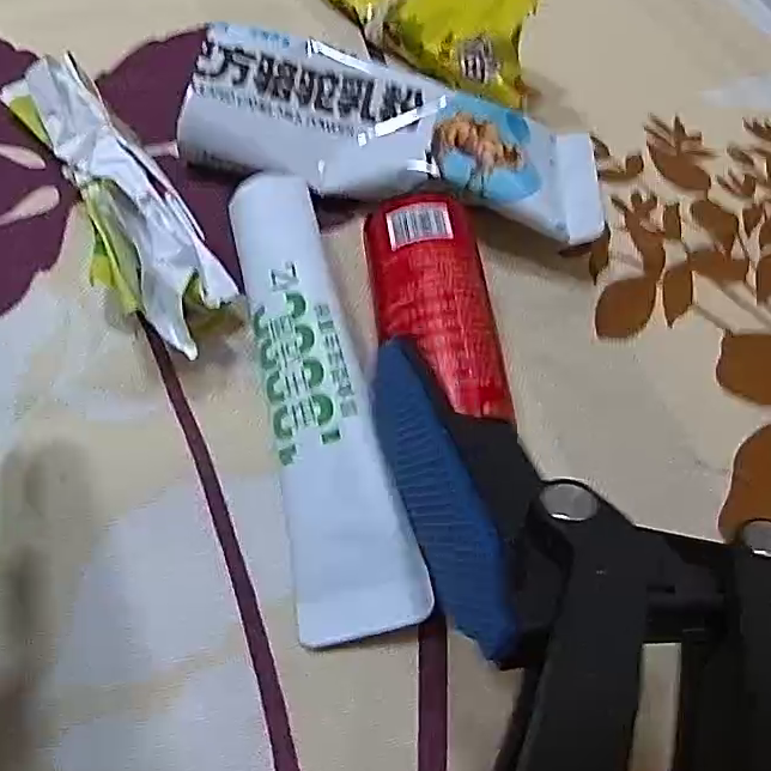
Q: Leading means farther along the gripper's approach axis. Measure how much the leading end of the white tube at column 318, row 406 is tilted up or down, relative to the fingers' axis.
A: 33° up
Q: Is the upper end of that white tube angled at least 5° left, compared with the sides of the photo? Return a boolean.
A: True
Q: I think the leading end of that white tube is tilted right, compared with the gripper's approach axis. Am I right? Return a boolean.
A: False
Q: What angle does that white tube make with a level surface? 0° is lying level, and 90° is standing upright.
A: 2°
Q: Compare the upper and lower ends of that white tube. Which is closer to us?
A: Lower
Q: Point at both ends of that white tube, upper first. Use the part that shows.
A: column 260, row 174 and column 370, row 636
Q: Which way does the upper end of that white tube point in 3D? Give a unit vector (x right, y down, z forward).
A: (-0.27, -0.89, 0.36)
